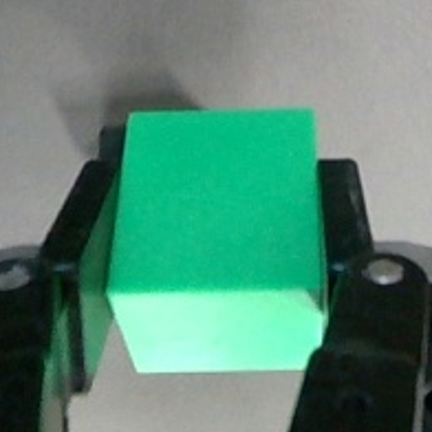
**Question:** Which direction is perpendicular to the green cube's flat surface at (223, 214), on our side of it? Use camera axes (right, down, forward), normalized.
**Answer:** [-0.09, -0.41, -0.91]

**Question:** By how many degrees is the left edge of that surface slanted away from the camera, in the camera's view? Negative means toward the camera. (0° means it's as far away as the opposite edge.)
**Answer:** 5

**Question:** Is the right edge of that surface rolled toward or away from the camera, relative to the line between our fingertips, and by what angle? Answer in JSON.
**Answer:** {"direction": "toward", "degrees": 1}

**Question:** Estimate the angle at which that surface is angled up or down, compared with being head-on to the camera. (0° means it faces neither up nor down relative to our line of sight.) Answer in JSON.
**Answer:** {"direction": "up", "degrees": 24}

